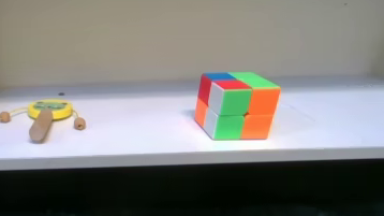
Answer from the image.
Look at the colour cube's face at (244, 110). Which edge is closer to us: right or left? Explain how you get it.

Normal (right, down, forward): x=0.31, y=0.43, z=-0.85
Result: left

